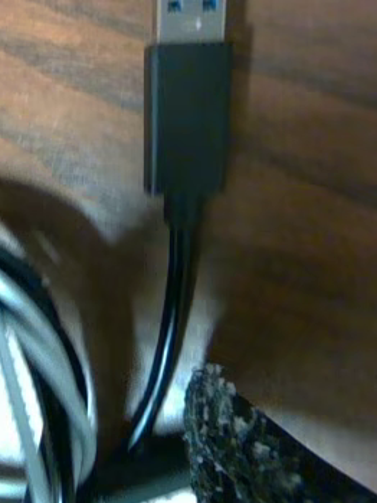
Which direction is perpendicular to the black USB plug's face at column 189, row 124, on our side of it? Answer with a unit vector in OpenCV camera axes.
(0.09, 0.18, -0.98)
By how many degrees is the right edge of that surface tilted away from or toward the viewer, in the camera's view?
5 degrees away
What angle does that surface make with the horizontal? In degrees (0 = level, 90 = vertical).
14 degrees
